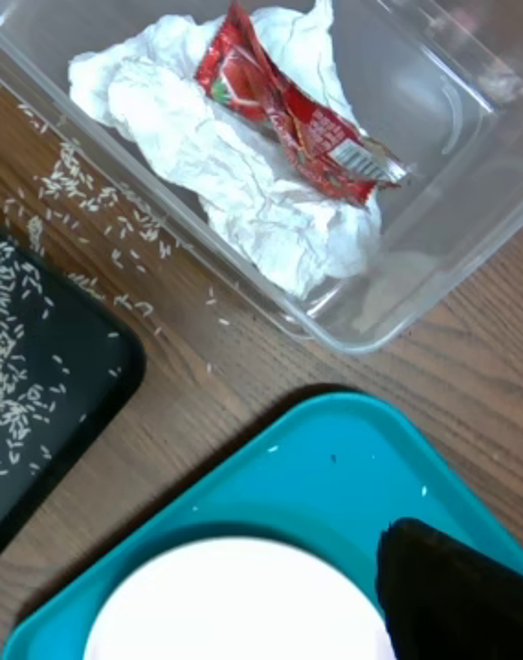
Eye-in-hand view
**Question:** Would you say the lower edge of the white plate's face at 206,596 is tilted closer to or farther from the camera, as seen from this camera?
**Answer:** Farther from the camera

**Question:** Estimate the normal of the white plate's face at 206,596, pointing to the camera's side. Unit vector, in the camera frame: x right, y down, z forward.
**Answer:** (0.18, 0.09, -0.98)

